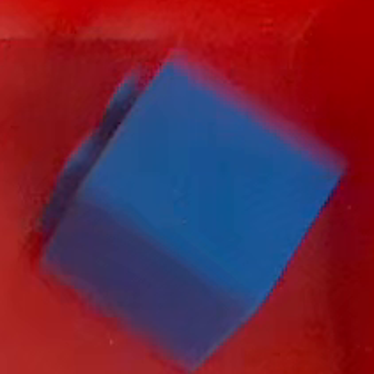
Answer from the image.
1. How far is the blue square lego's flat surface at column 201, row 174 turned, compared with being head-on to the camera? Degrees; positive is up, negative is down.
28
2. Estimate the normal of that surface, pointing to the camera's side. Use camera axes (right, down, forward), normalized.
x=0.29, y=-0.44, z=-0.85
